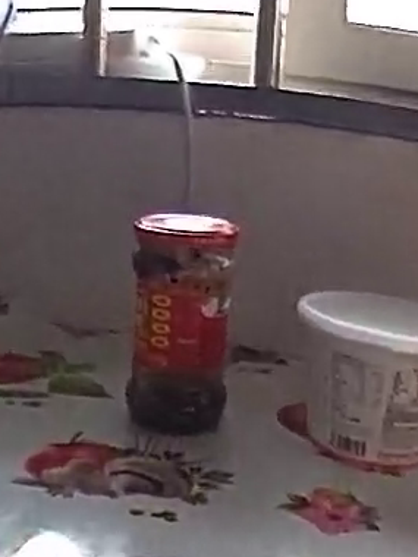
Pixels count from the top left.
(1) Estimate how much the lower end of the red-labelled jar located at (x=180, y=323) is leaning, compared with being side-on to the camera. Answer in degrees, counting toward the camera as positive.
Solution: -17
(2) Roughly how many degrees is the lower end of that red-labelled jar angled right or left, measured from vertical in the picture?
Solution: 5° left
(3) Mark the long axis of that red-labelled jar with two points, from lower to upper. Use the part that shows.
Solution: (x=170, y=434) and (x=190, y=213)
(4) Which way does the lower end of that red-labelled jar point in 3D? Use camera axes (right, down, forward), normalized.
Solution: [-0.11, 0.97, 0.23]
